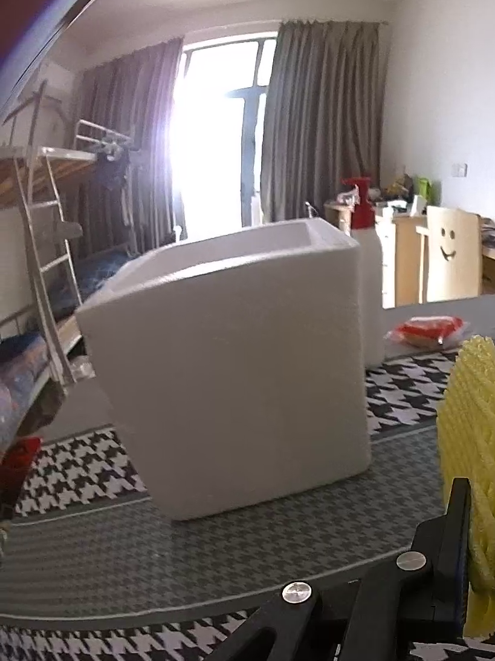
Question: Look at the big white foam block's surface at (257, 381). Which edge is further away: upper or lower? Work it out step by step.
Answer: Normal (right, down, forward): [-0.01, 0.36, -0.93]
Result: Lower.

